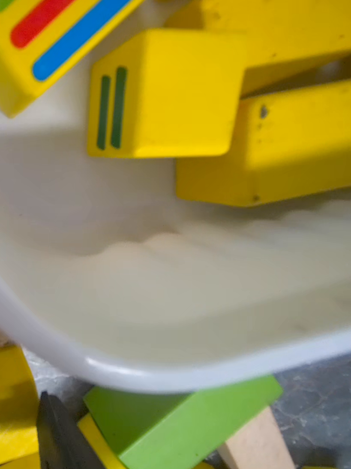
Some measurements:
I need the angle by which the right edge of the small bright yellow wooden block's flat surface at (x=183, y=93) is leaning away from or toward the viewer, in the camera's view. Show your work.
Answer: Normal (right, down, forward): [0.63, 0.22, -0.75]
Result: Away by 39°.
